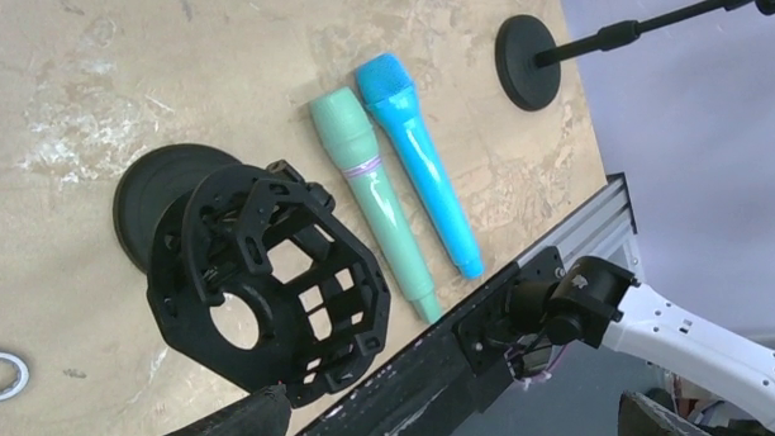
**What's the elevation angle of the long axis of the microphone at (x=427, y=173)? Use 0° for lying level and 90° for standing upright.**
5°

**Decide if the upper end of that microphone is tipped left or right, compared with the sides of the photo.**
left

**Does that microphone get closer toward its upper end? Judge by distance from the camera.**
yes

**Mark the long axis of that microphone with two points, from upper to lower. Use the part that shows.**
(x=372, y=59) and (x=476, y=277)

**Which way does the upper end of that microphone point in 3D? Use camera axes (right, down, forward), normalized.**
(-0.44, -0.83, -0.33)

